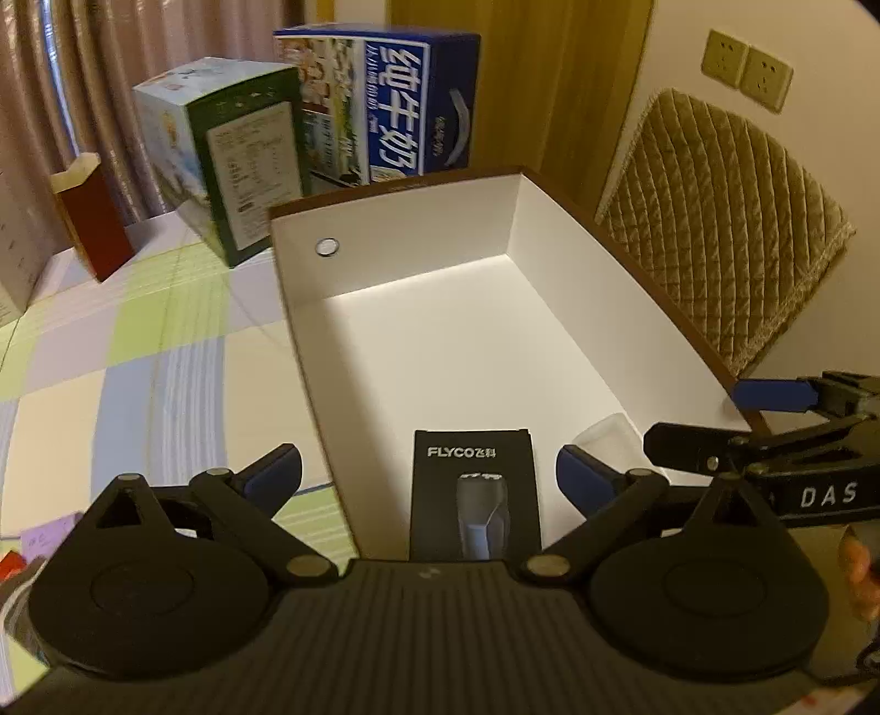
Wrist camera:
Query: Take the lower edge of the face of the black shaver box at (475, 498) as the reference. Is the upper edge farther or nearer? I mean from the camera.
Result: farther
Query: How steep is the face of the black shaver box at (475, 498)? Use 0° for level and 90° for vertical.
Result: 1 degree
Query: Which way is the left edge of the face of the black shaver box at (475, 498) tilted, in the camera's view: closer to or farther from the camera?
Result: closer to the camera
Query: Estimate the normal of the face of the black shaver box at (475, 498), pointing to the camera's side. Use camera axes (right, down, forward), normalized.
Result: [0.09, -0.60, -0.79]
